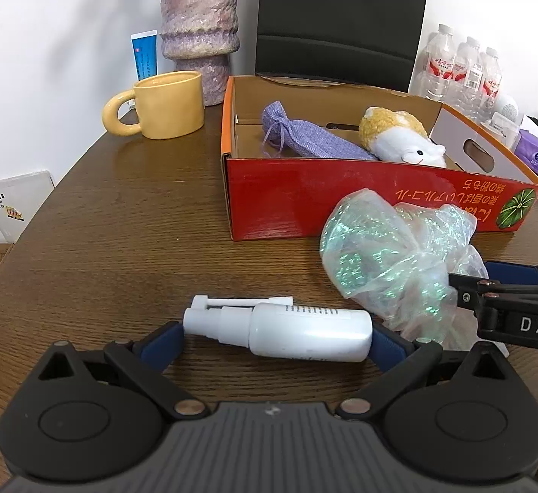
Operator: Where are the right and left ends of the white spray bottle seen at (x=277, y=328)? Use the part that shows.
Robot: (x=372, y=338) and (x=183, y=312)
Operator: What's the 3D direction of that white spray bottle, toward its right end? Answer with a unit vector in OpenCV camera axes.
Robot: (0.97, 0.08, -0.23)
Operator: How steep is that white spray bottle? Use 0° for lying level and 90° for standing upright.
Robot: 8°.
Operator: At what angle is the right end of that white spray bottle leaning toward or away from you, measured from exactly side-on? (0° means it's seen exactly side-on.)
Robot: Toward me by 11°.
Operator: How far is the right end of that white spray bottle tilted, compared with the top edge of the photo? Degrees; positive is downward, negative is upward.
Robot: 8
